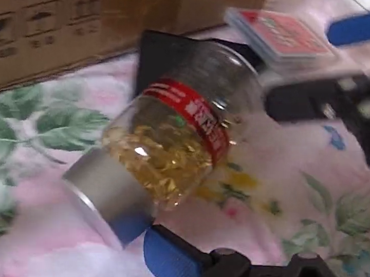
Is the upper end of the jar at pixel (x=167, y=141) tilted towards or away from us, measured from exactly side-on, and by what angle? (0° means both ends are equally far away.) away by 26 degrees
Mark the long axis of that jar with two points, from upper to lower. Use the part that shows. (x=241, y=55) and (x=88, y=222)
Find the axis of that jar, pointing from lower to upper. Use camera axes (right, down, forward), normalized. (0.61, -0.66, 0.43)
